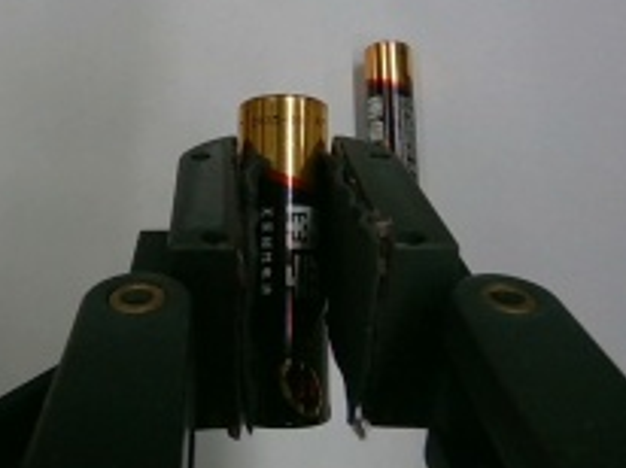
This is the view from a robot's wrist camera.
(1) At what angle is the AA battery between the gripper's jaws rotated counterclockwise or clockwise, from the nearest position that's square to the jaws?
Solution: 0°
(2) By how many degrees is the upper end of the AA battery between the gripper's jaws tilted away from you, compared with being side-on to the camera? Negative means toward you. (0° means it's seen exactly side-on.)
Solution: 7
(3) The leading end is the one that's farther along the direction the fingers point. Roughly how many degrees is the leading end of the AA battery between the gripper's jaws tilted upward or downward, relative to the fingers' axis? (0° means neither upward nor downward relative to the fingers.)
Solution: up by 59°
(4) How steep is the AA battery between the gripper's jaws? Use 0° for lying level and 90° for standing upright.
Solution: 2°
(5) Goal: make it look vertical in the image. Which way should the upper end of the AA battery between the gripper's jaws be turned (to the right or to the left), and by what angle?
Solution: turn it right by 1°
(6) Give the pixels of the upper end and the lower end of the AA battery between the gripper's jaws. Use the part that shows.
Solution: (x=281, y=95) and (x=290, y=426)
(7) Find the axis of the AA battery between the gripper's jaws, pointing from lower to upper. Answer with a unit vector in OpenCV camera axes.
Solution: x=-0.03, y=-0.99, z=0.15
